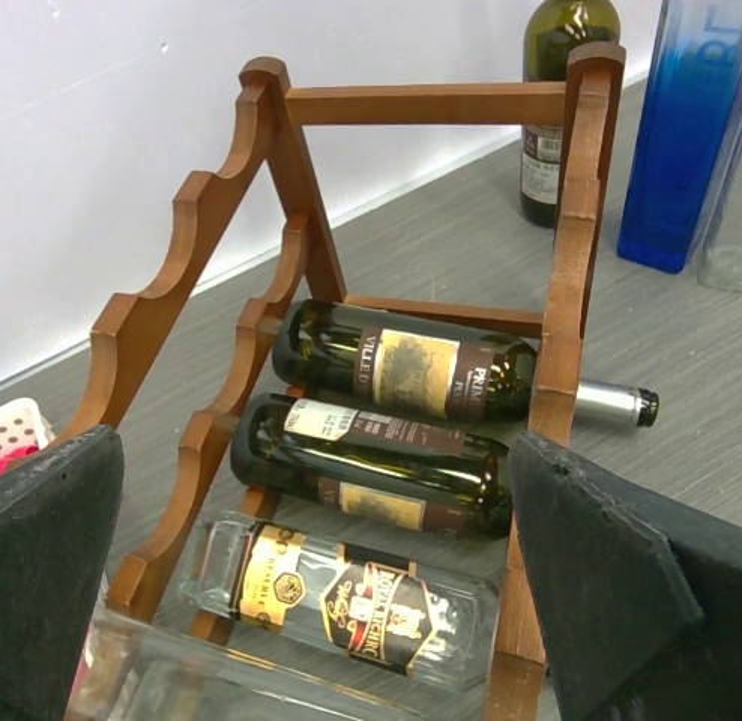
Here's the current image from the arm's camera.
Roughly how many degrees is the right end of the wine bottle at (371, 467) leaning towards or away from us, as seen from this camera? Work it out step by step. Ends: right (514, 506); left (235, 429)
Axis, left to right (right, down, forward): x=0.96, y=0.23, z=-0.18
Result: 8 deg towards
